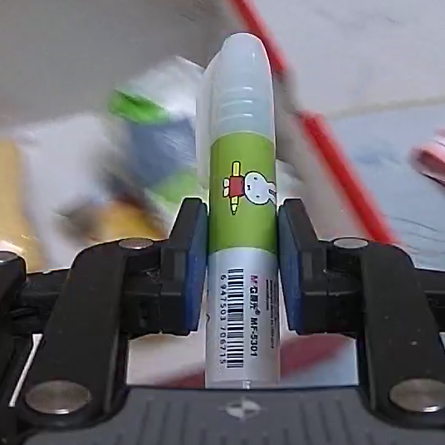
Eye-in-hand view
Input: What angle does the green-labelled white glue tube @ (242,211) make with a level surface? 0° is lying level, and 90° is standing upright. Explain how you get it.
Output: Ends: upper (245,33); lower (238,388)
Axis, lower to upper (right, down, forward): [0.04, -0.86, 0.51]
Up: [0.12, -0.49, -0.86]
Result: 1 deg
